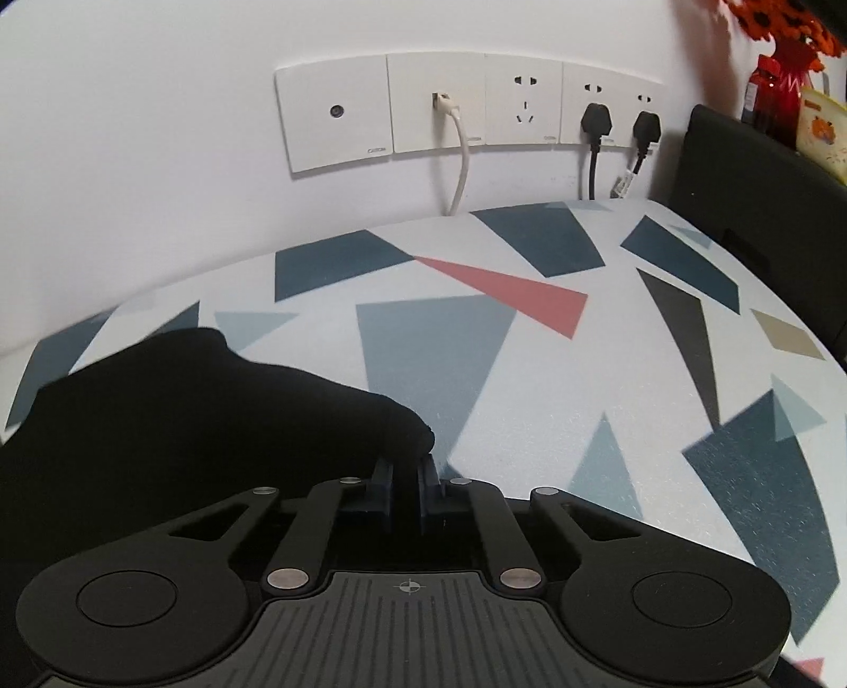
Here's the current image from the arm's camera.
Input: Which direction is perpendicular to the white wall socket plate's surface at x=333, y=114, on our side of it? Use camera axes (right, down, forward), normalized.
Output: x=0.33, y=0.62, z=-0.71
